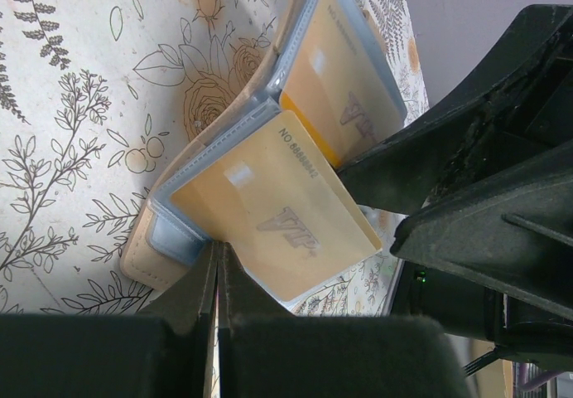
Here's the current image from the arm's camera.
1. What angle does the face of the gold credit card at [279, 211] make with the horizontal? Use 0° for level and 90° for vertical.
55°
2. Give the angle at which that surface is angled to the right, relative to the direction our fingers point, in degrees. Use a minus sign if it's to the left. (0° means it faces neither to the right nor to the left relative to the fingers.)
3
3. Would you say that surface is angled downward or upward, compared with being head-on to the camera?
down
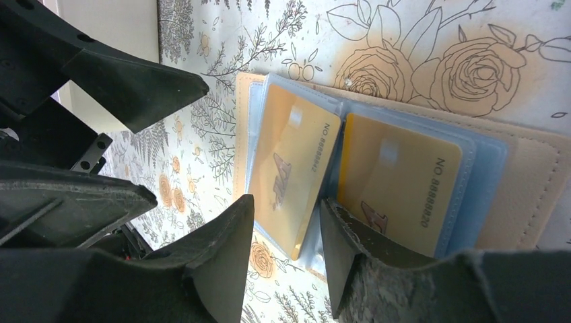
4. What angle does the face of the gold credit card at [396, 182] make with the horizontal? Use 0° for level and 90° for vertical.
3°
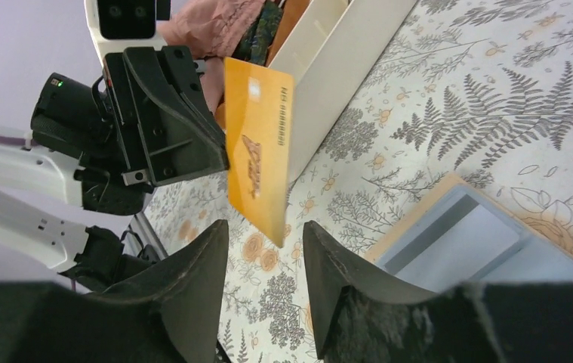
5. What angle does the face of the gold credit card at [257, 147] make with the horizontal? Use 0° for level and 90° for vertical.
41°
